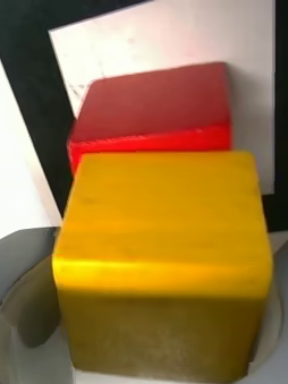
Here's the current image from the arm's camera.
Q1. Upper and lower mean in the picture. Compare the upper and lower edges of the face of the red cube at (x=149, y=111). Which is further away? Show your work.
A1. Normal (right, down, forward): x=-0.11, y=-0.82, z=-0.57
Result: The upper edge.

